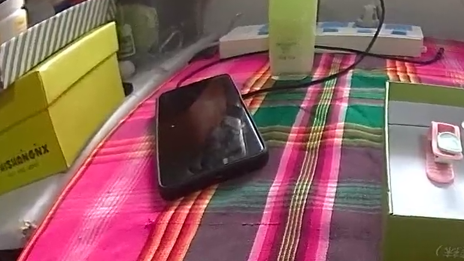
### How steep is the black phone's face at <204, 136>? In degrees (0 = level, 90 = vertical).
3°

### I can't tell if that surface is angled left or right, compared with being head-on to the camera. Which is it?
left

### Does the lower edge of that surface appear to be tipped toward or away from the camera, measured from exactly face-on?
toward

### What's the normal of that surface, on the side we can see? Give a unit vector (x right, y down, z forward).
x=-0.18, y=-0.85, z=-0.49

